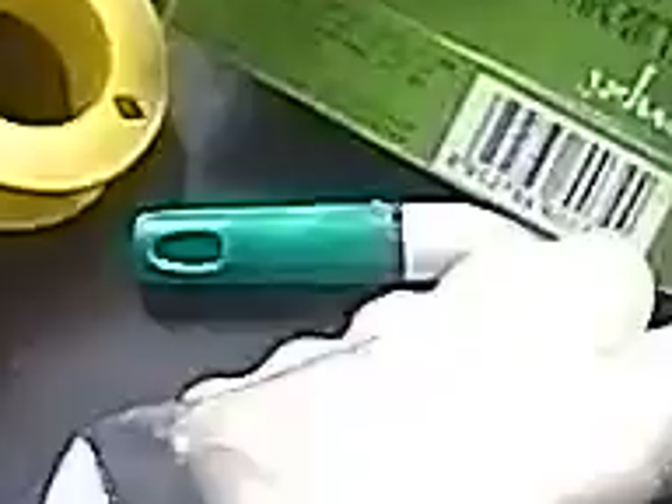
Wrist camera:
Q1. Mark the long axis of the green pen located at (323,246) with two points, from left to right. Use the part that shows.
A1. (130,255) and (516,235)

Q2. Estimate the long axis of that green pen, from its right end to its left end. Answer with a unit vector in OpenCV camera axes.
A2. (-1.00, 0.05, 0.06)

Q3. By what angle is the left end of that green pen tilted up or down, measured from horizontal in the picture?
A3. 3° down.

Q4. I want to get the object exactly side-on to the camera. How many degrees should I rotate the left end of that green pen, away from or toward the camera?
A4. Turn it 4° toward the camera.

